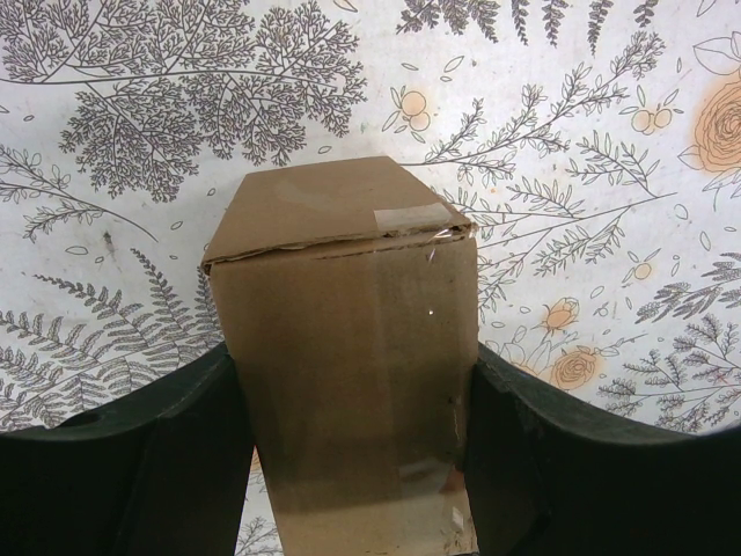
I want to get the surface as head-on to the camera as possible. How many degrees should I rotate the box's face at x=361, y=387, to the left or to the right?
Turn it 5° to the left.
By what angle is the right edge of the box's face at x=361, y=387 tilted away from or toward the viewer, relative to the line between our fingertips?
4° away from the viewer.
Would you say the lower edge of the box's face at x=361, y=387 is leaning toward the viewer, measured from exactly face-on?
No.
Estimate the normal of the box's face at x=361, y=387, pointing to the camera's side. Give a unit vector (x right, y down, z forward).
x=0.09, y=0.37, z=-0.93
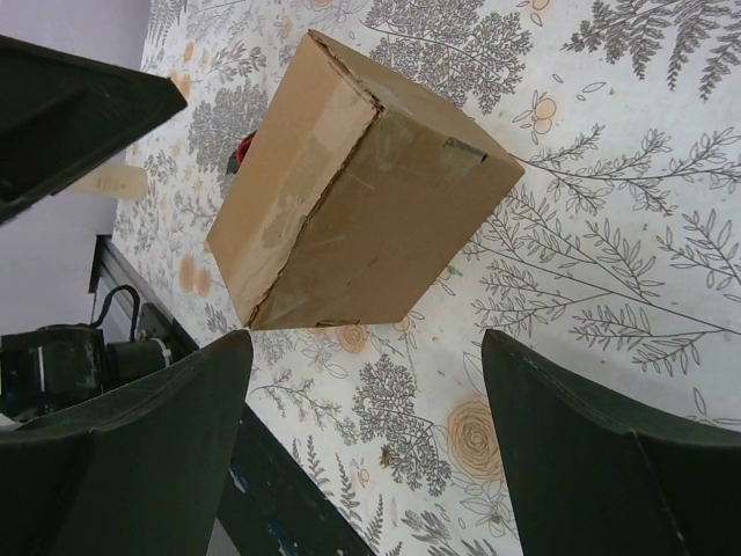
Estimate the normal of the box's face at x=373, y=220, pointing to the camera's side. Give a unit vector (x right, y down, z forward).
x=0.49, y=0.71, z=-0.51
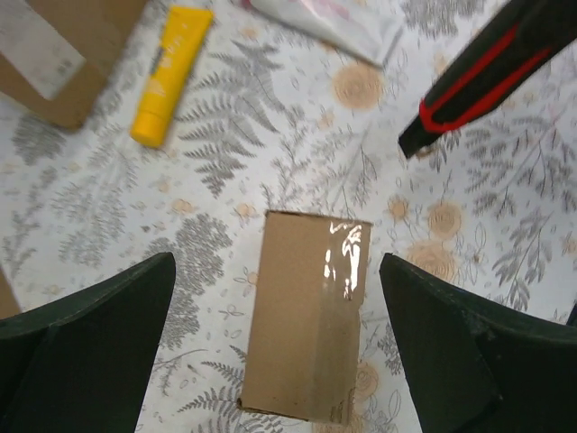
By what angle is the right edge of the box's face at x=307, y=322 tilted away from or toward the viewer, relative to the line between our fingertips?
7° toward the viewer.
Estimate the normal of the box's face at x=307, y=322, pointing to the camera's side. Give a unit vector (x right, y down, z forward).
x=-0.10, y=-0.20, z=-0.98
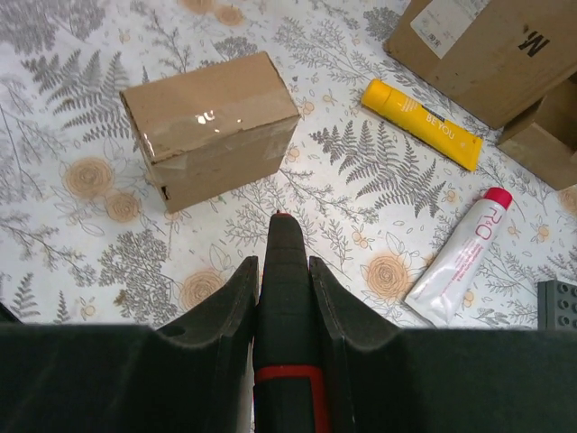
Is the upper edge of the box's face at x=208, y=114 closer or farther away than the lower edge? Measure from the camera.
Farther away.
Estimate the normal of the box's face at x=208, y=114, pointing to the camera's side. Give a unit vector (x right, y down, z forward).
x=0.20, y=-0.31, z=-0.93
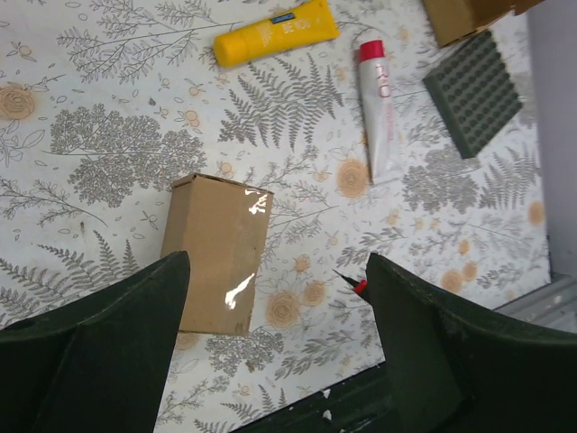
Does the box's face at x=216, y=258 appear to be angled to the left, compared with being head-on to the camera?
No.
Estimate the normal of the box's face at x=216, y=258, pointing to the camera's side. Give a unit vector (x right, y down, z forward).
x=0.42, y=0.01, z=-0.91
